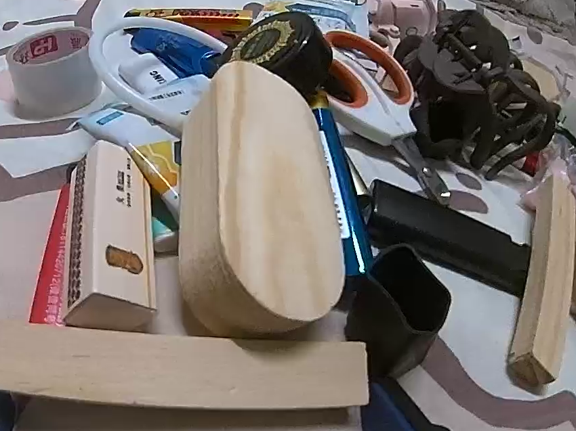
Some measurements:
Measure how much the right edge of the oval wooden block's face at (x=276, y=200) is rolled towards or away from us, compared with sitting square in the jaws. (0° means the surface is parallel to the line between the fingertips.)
21° away

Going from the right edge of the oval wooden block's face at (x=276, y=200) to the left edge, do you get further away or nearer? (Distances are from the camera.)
nearer

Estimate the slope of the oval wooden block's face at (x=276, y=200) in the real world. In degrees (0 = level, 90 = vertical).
25°

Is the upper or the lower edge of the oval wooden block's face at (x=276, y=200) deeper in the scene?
upper

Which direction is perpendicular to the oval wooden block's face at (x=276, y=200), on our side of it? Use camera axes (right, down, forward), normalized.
(0.56, -0.45, -0.69)

